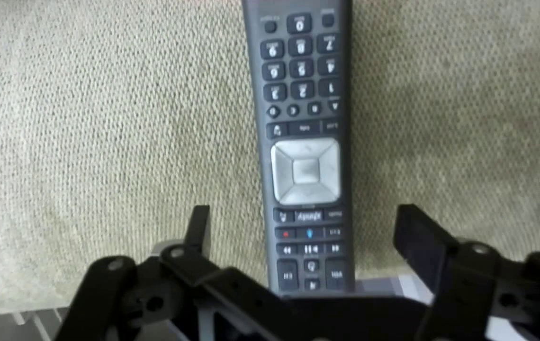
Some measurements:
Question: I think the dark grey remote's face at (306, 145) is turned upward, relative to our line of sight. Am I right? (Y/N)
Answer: N

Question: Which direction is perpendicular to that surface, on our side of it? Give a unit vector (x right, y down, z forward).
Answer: x=-0.02, y=0.24, z=-0.97

